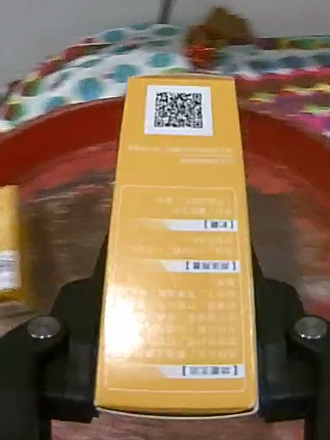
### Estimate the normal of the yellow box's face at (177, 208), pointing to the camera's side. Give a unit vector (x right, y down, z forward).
[-0.03, -0.40, -0.92]

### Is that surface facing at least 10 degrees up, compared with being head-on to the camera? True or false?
true

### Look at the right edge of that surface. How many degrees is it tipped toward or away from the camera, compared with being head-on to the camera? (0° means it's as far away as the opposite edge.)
0 degrees

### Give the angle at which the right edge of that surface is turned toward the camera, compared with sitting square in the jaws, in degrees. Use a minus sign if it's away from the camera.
1

